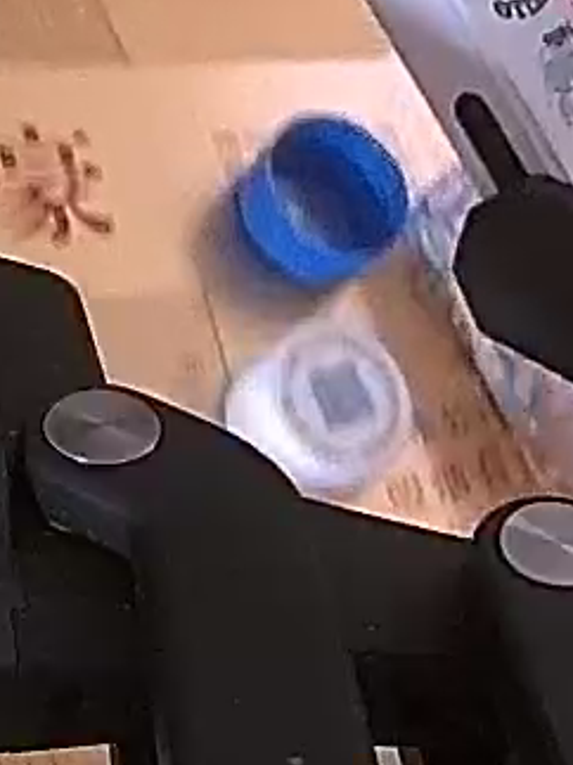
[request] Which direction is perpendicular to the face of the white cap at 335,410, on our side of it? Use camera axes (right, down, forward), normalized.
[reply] [0.48, -0.40, -0.78]
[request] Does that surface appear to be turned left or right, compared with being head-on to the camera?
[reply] Right.
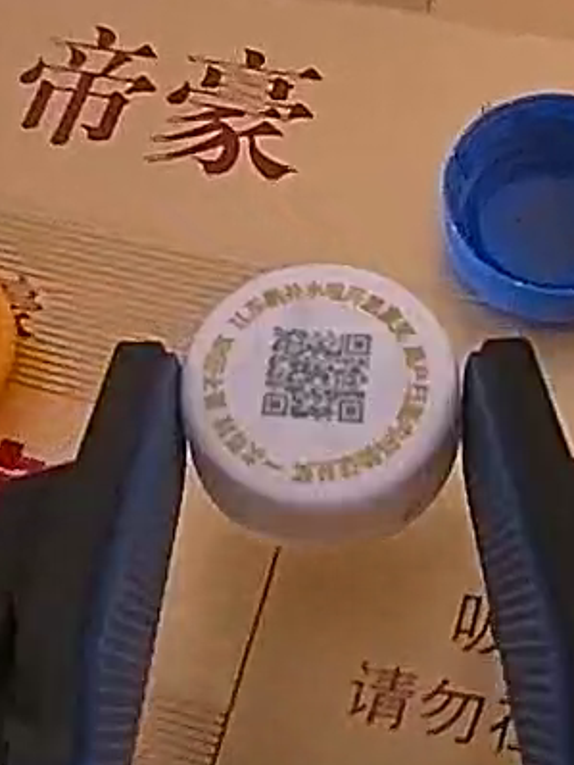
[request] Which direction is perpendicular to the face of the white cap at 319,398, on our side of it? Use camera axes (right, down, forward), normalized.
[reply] [-0.08, -0.40, -0.91]
